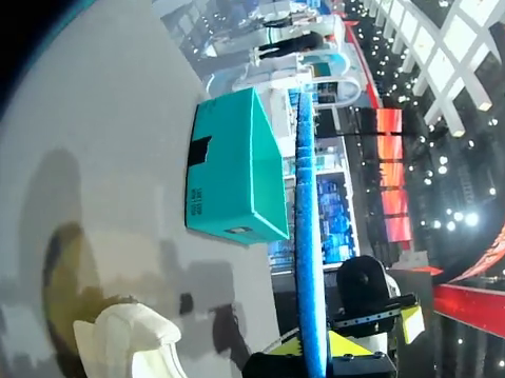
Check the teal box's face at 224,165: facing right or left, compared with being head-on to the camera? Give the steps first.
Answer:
Normal (right, down, forward): x=-0.34, y=-0.31, z=-0.89
Result: Left
